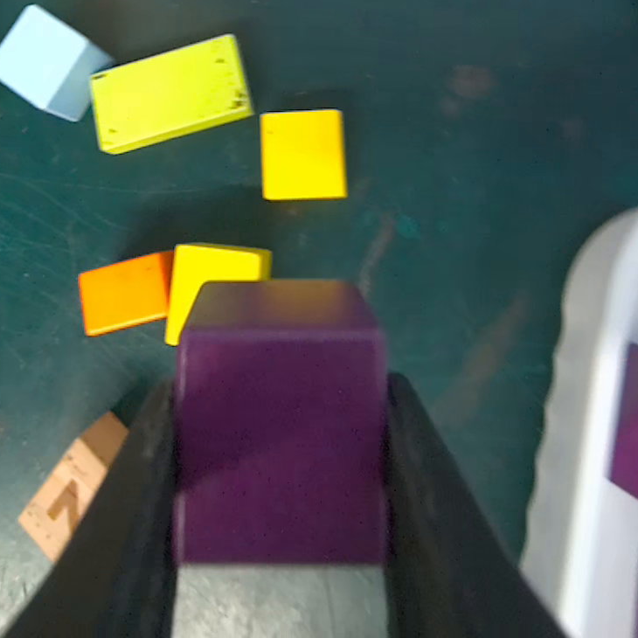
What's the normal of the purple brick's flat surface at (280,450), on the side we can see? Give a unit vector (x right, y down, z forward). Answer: (0.06, 0.25, -0.97)
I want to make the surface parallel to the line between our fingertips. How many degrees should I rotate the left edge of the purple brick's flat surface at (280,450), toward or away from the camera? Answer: turn it toward the camera by 1°
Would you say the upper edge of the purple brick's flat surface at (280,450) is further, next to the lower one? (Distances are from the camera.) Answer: no
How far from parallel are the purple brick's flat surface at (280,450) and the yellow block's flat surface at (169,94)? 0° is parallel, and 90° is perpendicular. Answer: 9°
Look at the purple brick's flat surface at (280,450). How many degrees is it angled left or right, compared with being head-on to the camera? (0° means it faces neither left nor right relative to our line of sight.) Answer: 0°
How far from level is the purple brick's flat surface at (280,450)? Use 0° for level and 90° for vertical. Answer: 9°
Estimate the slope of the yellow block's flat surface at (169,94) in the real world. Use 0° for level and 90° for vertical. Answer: 1°
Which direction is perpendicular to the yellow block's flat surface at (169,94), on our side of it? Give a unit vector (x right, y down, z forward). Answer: (-0.02, 0.12, -0.99)
